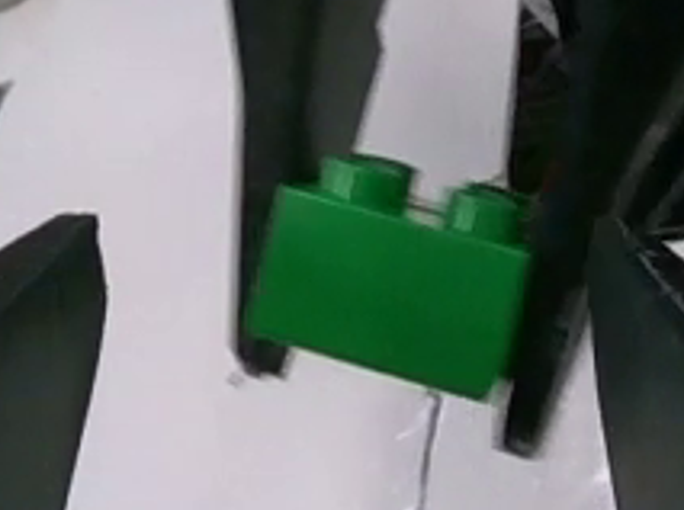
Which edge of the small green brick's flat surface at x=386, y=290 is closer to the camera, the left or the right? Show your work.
Normal (right, down, forward): x=-0.23, y=0.16, z=-0.96
Result: right
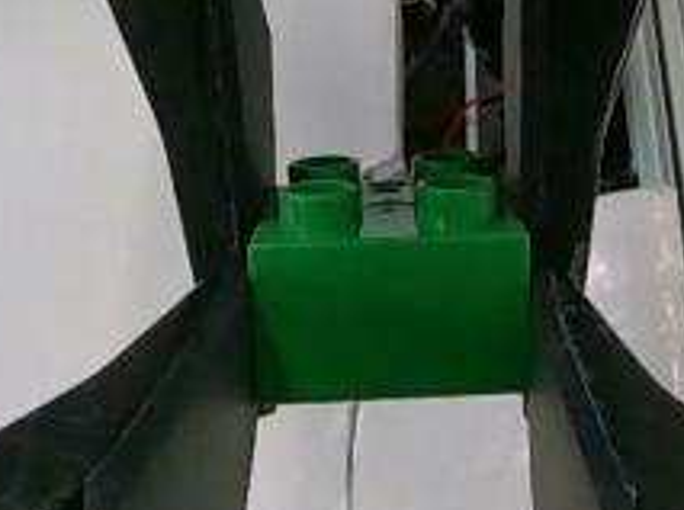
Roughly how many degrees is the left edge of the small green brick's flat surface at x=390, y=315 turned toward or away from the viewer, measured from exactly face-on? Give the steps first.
Normal (right, down, forward): x=0.00, y=0.30, z=-0.95
Result: toward by 2 deg
